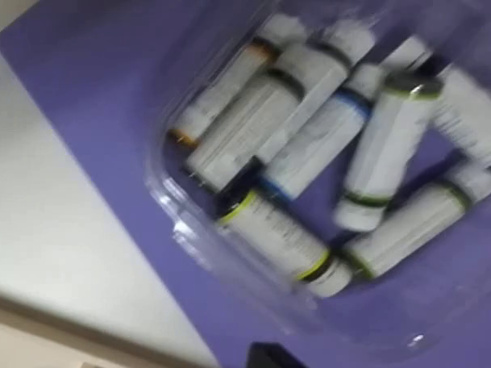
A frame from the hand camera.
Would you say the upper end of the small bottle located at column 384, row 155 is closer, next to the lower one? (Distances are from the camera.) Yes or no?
yes
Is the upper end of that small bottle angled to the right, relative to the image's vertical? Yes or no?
yes
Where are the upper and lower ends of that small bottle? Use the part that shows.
column 417, row 72 and column 354, row 231
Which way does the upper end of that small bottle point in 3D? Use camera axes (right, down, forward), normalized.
(0.20, -0.92, -0.35)
